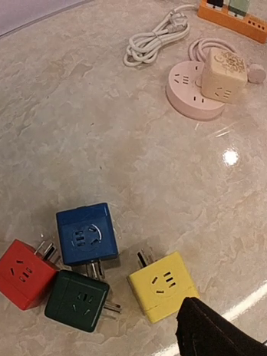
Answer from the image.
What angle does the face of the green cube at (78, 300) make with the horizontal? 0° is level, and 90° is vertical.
0 deg
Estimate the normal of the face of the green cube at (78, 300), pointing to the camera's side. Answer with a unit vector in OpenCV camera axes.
(0.05, -0.36, -0.93)
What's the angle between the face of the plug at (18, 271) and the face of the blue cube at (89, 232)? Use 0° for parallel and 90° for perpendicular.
1 deg
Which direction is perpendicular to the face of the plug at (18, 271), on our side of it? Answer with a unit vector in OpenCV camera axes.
(0.05, -0.37, -0.93)
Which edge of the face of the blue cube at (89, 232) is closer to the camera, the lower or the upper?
Lower
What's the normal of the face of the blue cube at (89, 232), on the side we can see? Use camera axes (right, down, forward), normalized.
(0.05, -0.38, -0.92)
